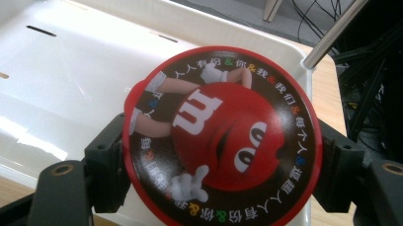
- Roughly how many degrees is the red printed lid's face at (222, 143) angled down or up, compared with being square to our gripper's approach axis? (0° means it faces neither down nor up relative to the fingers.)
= 32 degrees up
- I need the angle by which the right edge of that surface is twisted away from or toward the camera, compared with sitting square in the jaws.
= 1 degree toward the camera
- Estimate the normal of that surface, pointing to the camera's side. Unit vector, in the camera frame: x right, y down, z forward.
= x=0.03, y=-0.22, z=-0.98
